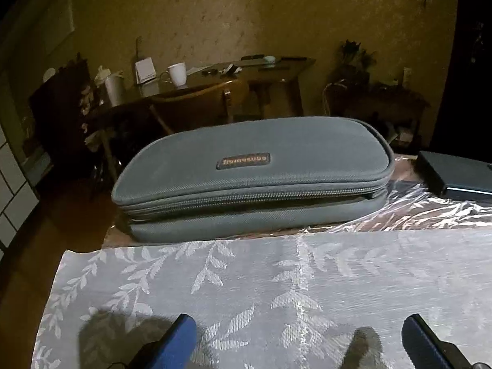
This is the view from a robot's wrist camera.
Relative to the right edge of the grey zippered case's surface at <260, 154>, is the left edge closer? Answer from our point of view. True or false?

false

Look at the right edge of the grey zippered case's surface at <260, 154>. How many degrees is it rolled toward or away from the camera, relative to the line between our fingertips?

2 deg toward the camera

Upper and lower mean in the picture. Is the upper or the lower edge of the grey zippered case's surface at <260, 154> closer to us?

the lower edge

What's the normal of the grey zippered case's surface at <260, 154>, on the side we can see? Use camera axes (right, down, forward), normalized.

x=-0.16, y=-0.79, z=-0.59

